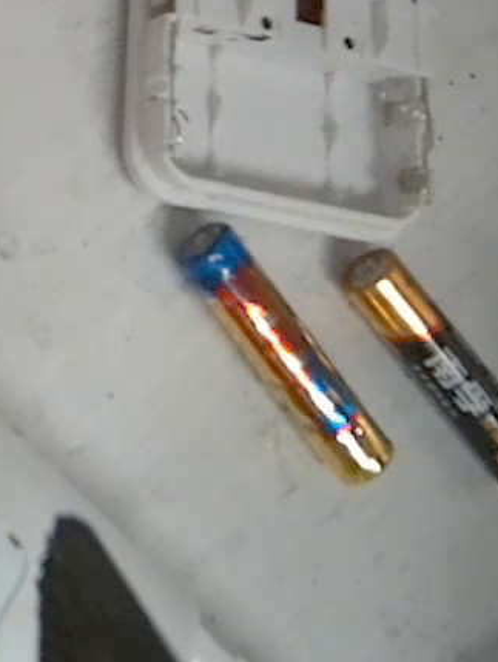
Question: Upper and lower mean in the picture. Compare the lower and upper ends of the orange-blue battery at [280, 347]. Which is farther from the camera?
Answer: the lower end

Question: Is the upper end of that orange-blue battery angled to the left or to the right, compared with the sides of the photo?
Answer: to the left

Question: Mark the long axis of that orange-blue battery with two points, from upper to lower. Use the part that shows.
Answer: [196, 230] and [375, 478]

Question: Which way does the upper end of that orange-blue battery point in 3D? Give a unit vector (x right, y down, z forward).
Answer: x=-0.53, y=-0.73, z=-0.44

